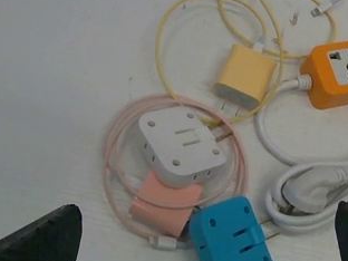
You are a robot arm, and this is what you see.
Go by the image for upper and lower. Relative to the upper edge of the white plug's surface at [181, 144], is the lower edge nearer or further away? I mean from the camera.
nearer
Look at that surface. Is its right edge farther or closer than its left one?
farther
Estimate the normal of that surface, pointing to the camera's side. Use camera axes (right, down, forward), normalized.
x=0.22, y=-0.66, z=-0.72
